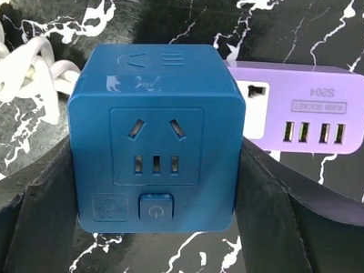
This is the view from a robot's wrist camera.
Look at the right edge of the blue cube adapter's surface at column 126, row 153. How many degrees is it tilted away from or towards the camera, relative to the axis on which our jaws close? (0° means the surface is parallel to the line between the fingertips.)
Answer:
away from the camera by 1 degree
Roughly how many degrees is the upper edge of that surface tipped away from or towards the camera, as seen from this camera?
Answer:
towards the camera by 27 degrees
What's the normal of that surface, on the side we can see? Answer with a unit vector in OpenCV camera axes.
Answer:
x=0.07, y=0.41, z=-0.91
